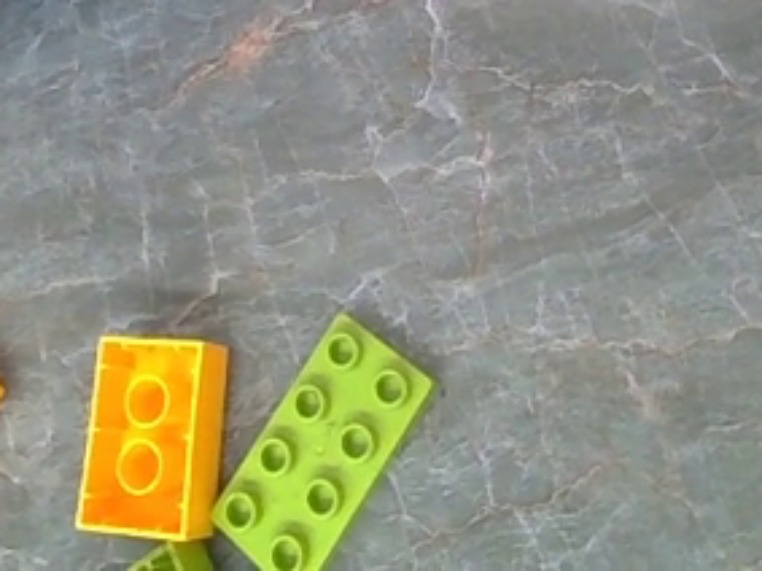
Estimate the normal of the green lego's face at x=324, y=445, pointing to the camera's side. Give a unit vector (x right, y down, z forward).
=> [-0.25, -0.14, -0.96]
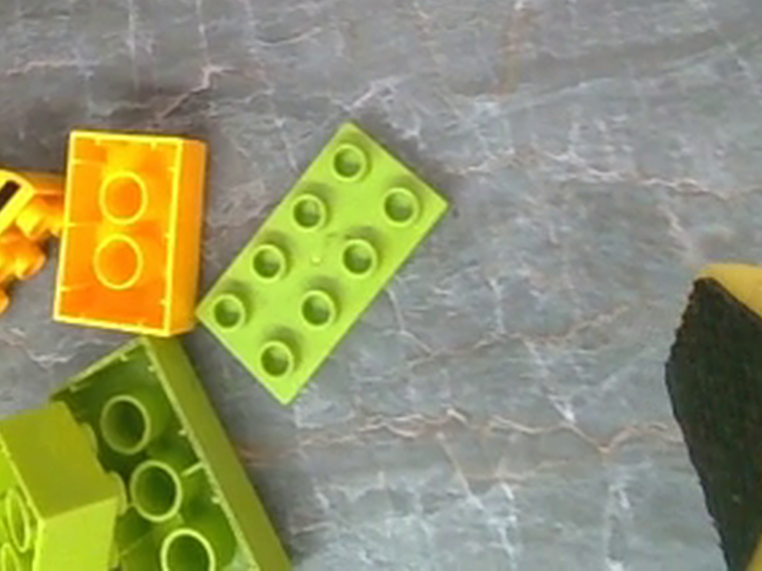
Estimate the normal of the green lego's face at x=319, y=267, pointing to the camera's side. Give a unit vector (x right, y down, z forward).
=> [-0.18, 0.06, -0.98]
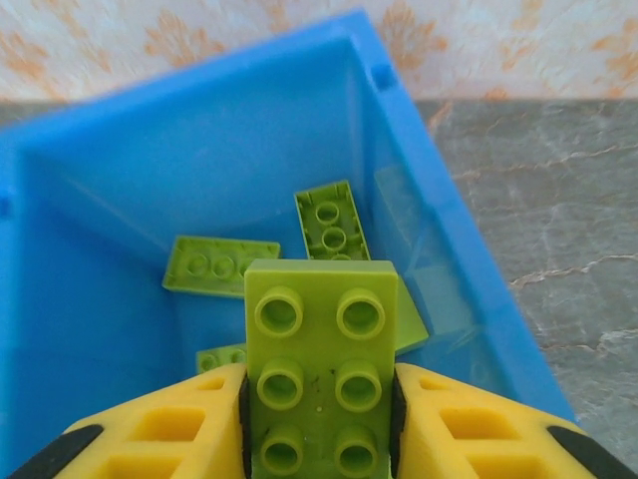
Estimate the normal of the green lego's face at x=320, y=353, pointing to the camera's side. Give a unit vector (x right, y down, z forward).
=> [-0.02, 0.12, -0.99]
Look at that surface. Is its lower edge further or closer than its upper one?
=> Further.
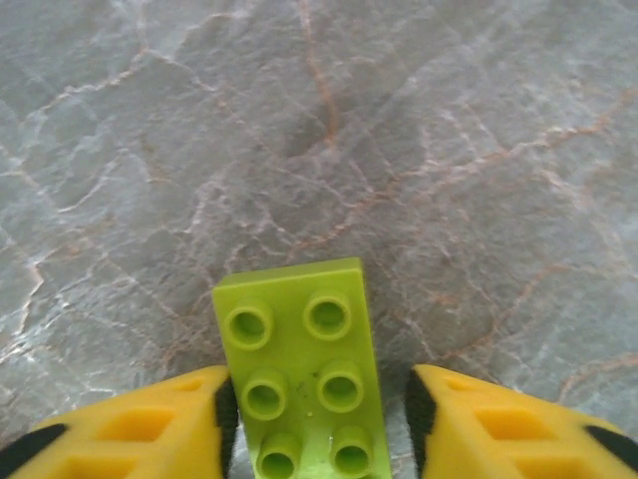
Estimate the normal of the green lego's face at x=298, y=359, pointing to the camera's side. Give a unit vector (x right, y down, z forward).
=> [-0.08, 0.24, -0.97]
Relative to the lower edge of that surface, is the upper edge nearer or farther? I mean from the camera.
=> Nearer.
